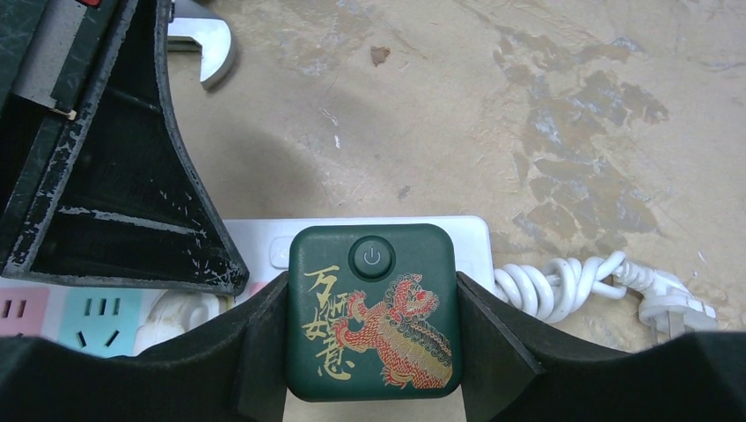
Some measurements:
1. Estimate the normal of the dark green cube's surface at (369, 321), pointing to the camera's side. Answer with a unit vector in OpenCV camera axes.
(0.00, -0.36, -0.93)
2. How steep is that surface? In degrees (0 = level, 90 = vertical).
3 deg
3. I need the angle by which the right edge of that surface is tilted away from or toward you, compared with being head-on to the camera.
0 deg
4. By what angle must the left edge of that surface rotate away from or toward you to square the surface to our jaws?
turn it 1 deg away from me
